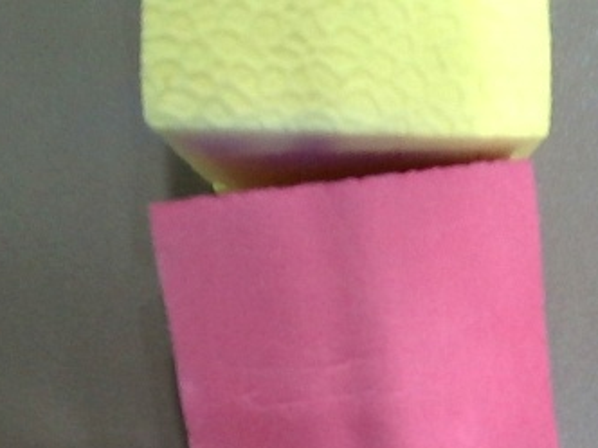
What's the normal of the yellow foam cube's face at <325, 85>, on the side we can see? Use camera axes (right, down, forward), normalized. x=-0.11, y=-0.17, z=-0.98
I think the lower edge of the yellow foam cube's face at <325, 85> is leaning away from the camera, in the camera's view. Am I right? no
